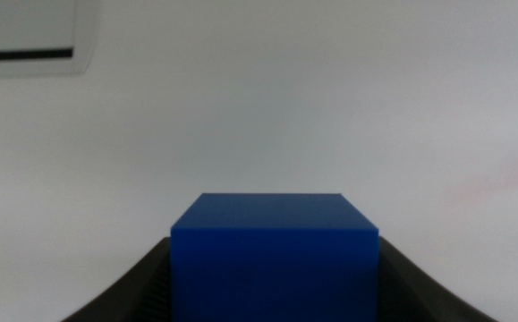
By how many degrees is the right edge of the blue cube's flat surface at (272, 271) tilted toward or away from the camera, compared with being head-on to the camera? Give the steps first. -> Normal (right, down, forward): (0.05, 0.08, -1.00)
Result: 5 degrees away
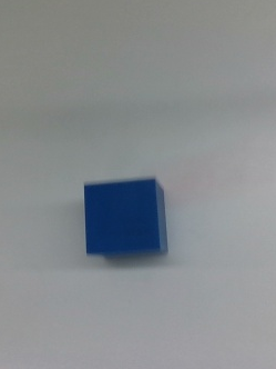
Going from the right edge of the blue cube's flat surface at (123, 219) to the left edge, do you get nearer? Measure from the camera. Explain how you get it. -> Normal (right, down, forward): (-0.19, -0.13, -0.97)
Result: no
